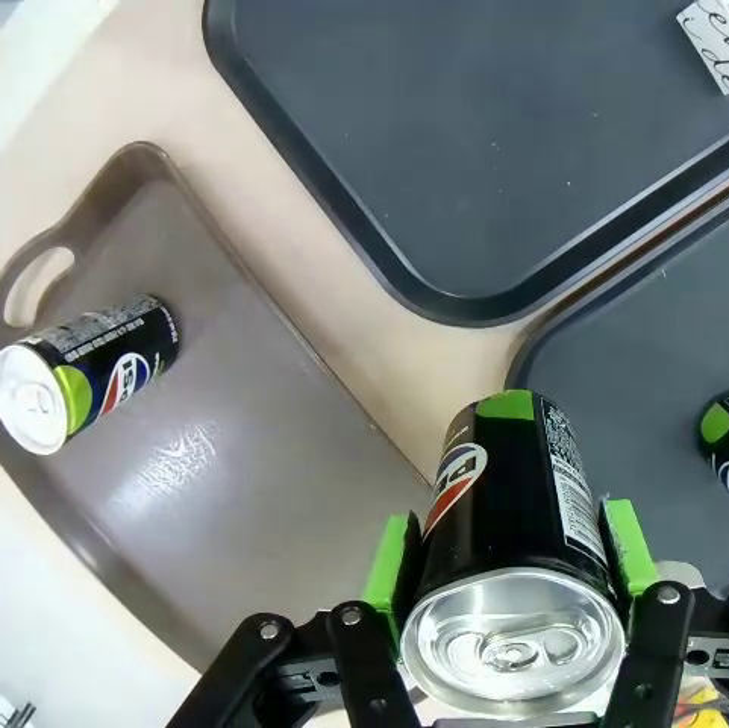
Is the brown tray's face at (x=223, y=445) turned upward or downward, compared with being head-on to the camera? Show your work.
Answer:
Normal (right, down, forward): (-0.19, 0.32, -0.93)
Result: down
